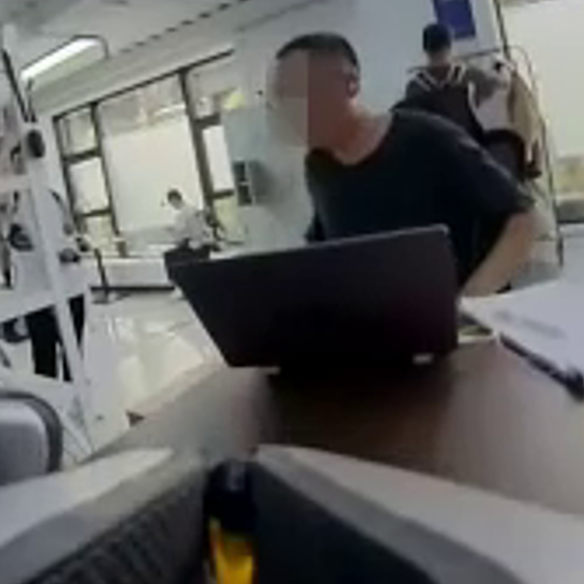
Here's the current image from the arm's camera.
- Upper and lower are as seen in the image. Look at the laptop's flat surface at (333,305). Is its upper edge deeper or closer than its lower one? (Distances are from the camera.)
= closer
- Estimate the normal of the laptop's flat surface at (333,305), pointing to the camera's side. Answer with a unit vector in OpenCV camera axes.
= x=-0.06, y=0.77, z=-0.64
